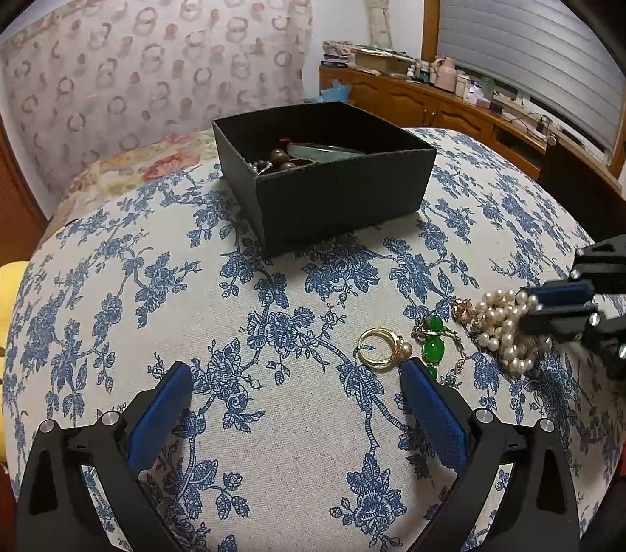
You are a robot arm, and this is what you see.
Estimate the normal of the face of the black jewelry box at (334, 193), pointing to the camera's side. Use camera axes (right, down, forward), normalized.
x=0.45, y=0.72, z=-0.53
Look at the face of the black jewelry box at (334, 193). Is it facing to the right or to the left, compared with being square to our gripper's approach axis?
right
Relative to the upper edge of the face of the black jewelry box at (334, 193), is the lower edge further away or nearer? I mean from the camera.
further away
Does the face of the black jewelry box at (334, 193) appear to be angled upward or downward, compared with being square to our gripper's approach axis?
down
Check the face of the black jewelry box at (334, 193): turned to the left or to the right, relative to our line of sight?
right
